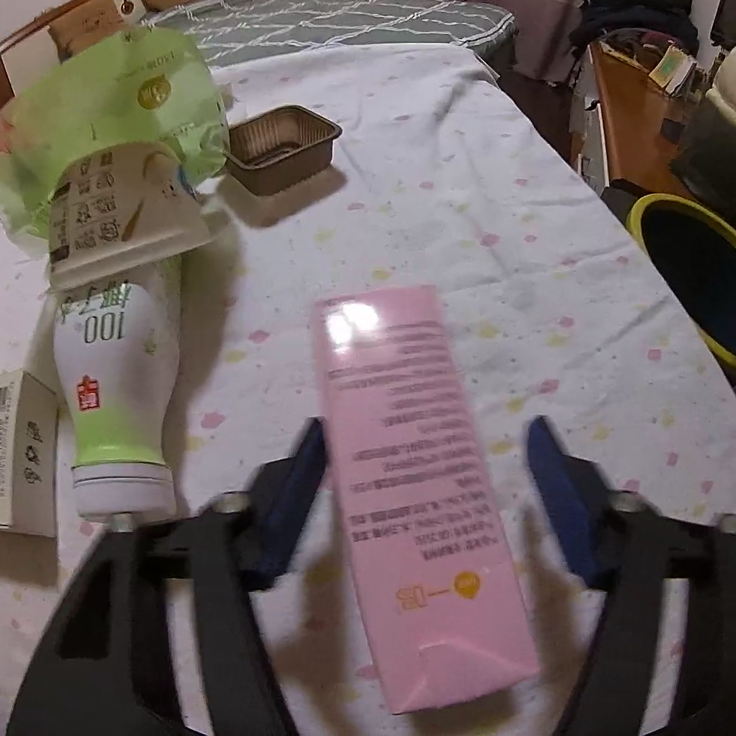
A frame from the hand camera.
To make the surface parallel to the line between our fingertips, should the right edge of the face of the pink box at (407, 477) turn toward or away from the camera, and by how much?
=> turn it 8° toward the camera
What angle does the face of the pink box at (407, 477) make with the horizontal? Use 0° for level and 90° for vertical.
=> 3°
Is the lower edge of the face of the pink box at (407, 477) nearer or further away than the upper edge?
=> nearer
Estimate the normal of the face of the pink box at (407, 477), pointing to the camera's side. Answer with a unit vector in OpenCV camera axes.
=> x=0.02, y=-0.43, z=-0.90
